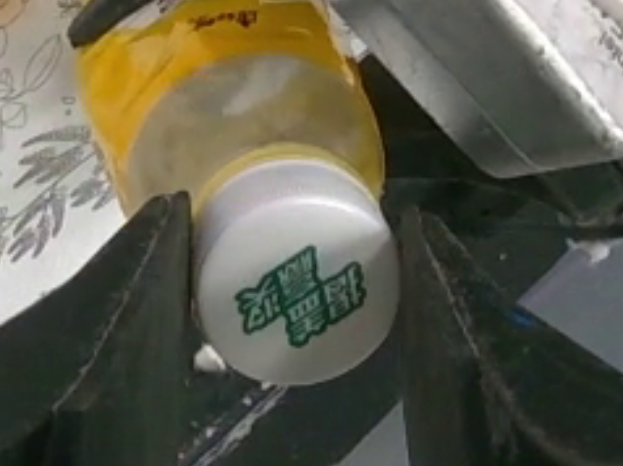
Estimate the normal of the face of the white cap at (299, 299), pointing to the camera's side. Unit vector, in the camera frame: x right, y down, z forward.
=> (0.19, 0.30, -0.93)
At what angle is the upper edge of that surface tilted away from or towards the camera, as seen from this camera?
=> 22° towards
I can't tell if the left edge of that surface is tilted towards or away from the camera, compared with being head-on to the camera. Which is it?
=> towards
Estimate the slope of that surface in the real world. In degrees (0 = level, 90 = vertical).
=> 24°
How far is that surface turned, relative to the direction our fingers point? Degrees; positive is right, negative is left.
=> 14
